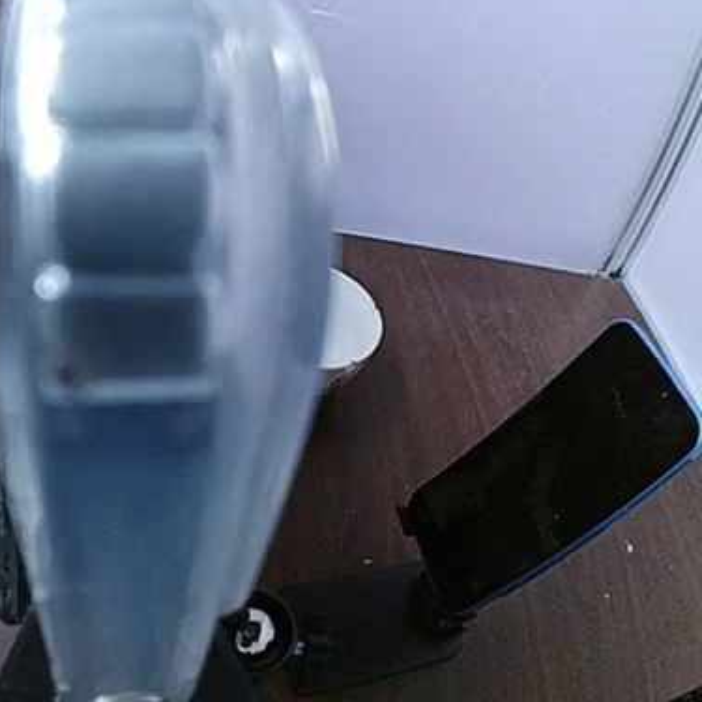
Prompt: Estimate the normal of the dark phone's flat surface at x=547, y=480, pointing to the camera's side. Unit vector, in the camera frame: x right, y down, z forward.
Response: (-0.68, -0.24, -0.69)

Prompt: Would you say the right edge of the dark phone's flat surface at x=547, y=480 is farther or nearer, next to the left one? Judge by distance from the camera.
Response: nearer

